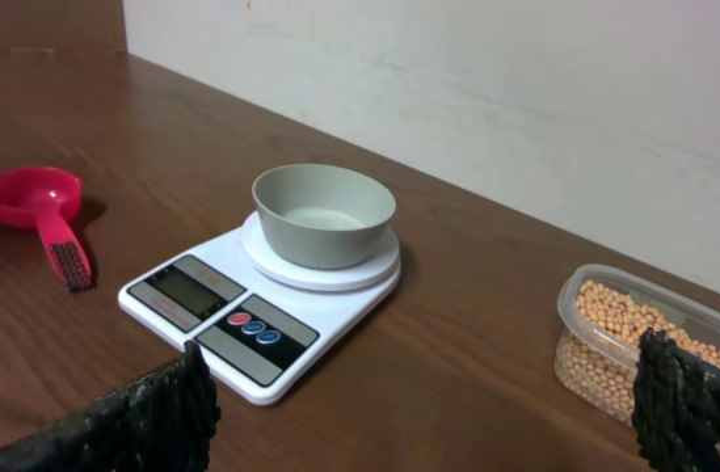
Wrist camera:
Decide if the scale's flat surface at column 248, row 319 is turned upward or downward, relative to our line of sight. Up.
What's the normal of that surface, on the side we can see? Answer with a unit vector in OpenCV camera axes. (0.07, -0.79, -0.60)
